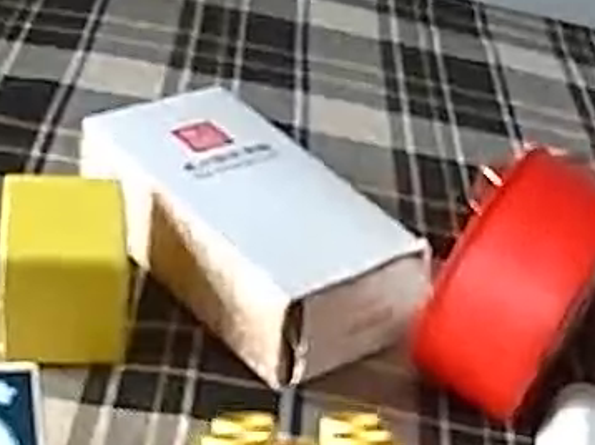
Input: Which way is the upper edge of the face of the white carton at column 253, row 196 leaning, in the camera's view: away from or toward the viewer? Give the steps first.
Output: Normal (right, down, forward): x=0.14, y=-0.81, z=-0.56
Result: Away
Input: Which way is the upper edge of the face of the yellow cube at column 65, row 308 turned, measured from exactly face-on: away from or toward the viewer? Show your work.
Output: Normal (right, down, forward): x=0.18, y=0.56, z=-0.81
Result: Toward
